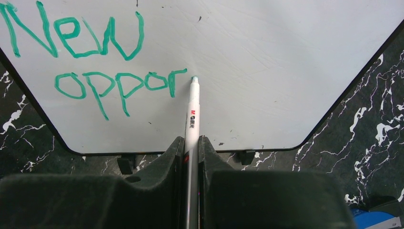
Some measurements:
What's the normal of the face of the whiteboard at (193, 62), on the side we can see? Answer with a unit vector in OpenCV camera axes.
(0.06, 0.75, -0.66)
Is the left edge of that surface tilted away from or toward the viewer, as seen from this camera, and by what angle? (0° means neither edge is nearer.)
2 deg toward the viewer
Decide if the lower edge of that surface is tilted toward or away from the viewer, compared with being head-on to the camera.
away from the viewer
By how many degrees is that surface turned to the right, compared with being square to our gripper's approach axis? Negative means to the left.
3
